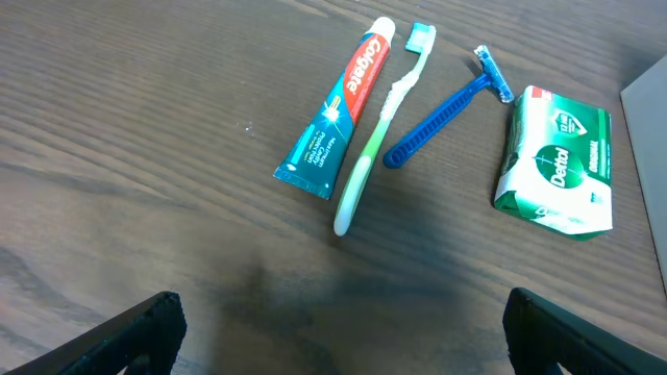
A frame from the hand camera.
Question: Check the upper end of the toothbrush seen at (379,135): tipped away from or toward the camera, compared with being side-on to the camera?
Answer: away

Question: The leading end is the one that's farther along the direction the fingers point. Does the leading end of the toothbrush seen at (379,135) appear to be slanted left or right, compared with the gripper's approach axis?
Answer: right

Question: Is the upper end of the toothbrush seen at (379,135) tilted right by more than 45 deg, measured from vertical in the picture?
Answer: no

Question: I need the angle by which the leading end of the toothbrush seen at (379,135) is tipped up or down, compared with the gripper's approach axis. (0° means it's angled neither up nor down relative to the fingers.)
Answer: up by 34 deg

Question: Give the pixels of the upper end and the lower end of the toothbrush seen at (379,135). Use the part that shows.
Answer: (434,27) and (330,231)

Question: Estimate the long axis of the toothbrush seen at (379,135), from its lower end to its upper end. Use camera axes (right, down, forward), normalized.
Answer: x=0.42, y=-0.79, z=0.45

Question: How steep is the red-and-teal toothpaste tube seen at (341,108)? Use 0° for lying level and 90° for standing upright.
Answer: 7 deg

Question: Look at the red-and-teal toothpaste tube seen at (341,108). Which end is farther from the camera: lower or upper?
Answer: upper

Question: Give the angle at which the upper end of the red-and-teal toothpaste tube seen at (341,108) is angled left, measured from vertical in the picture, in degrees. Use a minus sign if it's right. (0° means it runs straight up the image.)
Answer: -28

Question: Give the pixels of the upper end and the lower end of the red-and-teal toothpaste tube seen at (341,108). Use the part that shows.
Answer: (389,18) and (299,189)

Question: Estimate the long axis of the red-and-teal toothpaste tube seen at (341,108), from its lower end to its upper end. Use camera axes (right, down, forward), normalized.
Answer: x=0.41, y=-0.85, z=0.33

